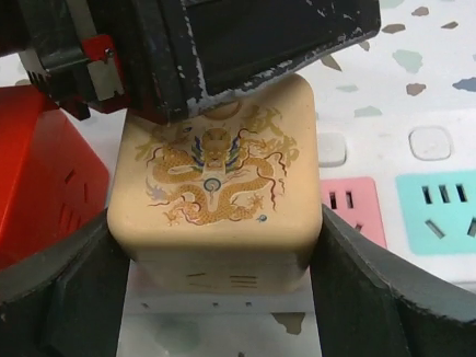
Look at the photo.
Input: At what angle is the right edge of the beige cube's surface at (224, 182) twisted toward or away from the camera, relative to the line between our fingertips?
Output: toward by 3 deg
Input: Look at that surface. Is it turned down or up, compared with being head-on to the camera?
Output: up
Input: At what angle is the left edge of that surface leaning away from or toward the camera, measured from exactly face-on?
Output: away by 4 deg
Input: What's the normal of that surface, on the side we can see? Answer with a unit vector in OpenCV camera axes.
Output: [-0.03, -0.46, -0.89]
